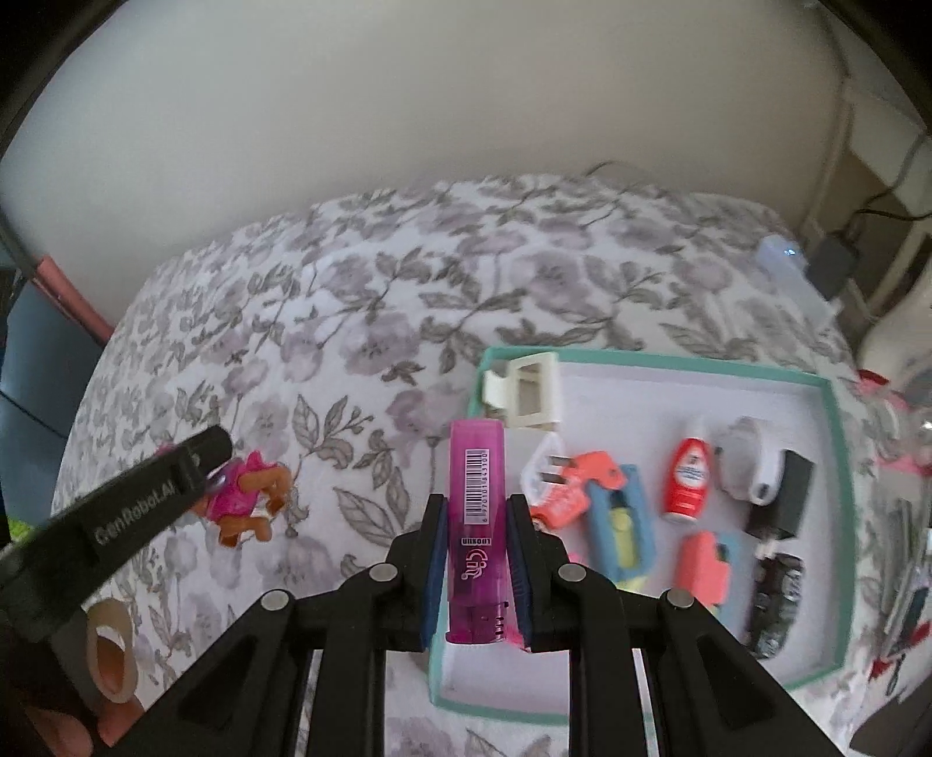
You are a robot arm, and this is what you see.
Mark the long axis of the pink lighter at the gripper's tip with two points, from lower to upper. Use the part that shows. 477,644 and 477,418
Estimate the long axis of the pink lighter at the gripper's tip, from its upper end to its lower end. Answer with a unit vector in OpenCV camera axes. (-0.01, 0.89, -0.45)
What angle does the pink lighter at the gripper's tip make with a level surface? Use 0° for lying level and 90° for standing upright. 5 degrees
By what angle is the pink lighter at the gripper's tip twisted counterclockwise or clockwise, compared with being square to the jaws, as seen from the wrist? 0 degrees
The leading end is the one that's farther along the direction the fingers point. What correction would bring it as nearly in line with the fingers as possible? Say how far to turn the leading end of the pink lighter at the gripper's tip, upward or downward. turn it downward by 54 degrees
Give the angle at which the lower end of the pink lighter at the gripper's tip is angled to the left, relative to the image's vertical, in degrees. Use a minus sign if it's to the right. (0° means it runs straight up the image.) 0
